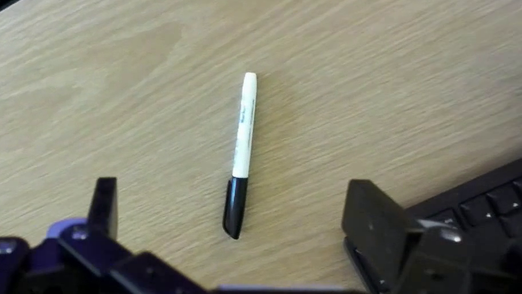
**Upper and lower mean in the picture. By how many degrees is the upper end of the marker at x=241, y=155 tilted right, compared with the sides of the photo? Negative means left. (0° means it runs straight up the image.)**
7

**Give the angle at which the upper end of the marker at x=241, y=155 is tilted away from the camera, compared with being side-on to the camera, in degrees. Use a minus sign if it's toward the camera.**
-6

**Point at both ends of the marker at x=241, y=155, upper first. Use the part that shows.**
x=251, y=72 and x=231, y=238

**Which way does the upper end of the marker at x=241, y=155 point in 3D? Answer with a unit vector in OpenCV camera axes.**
(0.12, -0.99, -0.07)

